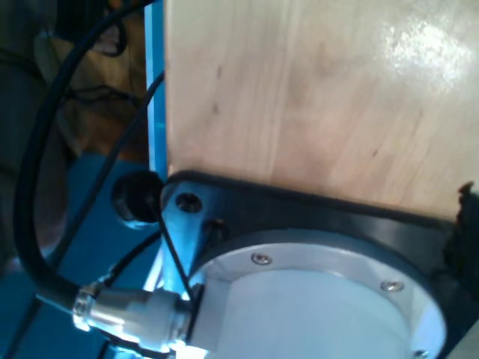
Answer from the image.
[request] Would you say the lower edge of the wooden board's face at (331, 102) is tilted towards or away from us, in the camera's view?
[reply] Away
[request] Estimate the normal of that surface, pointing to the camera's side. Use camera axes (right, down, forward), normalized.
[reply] x=-0.18, y=0.64, z=-0.75
